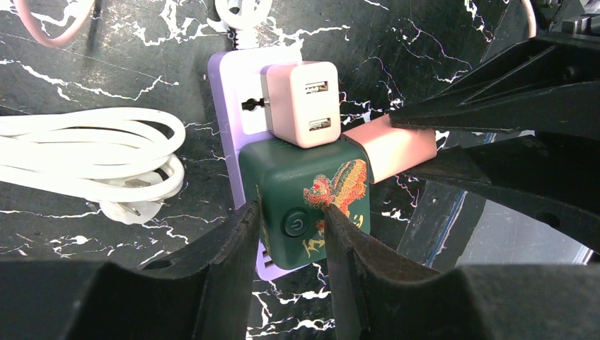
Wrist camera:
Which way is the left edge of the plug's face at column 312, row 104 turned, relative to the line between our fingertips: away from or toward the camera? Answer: toward
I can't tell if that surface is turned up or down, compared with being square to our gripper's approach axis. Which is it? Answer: up
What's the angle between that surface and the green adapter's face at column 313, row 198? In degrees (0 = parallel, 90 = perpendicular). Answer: 3°
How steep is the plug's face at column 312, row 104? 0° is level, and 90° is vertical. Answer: 2°
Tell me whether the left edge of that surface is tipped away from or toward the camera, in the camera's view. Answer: toward
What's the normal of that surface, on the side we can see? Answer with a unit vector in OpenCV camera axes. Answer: [0.43, 0.26, -0.86]
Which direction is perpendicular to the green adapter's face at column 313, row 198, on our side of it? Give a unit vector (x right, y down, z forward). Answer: [0.38, 0.27, -0.88]
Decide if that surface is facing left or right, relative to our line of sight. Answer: right
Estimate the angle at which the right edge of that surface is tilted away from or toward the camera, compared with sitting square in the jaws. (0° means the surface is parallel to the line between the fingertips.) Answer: 21° away
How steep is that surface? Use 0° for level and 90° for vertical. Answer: 5°
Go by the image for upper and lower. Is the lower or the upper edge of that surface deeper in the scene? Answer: lower
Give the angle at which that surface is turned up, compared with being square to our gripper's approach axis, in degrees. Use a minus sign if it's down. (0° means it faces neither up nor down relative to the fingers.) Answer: 33
